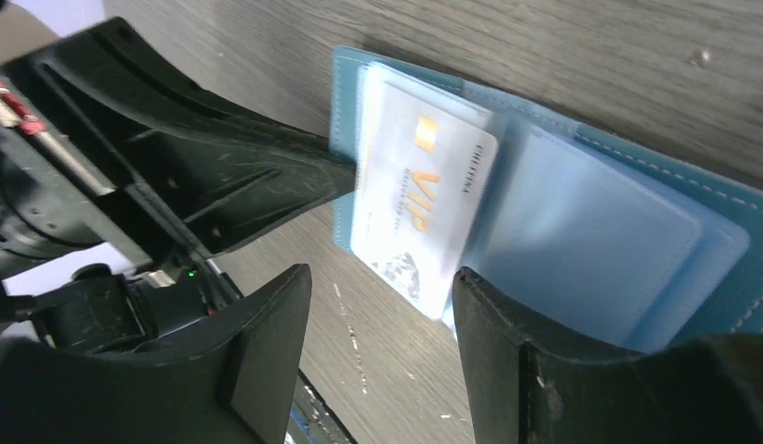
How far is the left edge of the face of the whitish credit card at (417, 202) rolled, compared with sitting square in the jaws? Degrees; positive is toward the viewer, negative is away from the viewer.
-46
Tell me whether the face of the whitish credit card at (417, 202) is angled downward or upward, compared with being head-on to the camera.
Down.
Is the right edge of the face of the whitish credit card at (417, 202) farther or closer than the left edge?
Closer.
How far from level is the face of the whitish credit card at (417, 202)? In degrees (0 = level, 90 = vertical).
1 degree.
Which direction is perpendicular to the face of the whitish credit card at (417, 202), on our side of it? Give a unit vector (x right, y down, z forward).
(-0.73, 0.29, -0.62)
